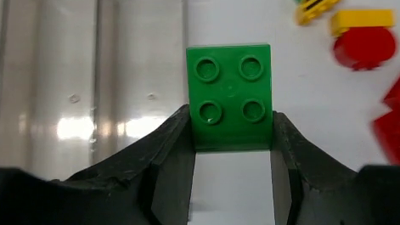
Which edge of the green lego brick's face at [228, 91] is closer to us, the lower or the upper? the upper edge
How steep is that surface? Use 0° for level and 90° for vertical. 20 degrees
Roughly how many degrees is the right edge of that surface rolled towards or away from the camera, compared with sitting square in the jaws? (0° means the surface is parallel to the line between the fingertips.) away from the camera by 2 degrees
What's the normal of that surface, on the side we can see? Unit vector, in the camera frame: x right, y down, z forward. (-0.10, 0.24, -0.96)
